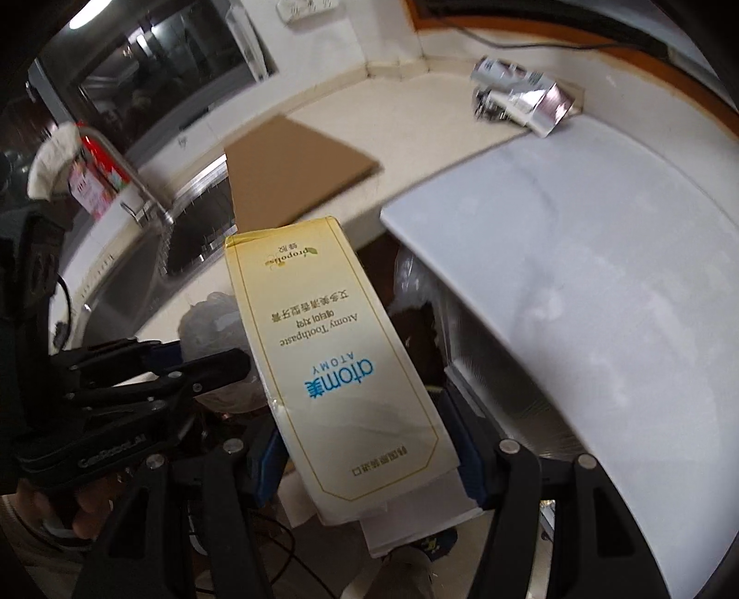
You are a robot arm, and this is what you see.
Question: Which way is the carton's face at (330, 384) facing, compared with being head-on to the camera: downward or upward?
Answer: up

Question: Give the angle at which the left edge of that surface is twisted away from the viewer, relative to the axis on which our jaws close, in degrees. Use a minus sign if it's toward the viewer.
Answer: -6

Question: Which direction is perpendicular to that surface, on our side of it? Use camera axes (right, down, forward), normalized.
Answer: [0.10, -0.42, -0.90]

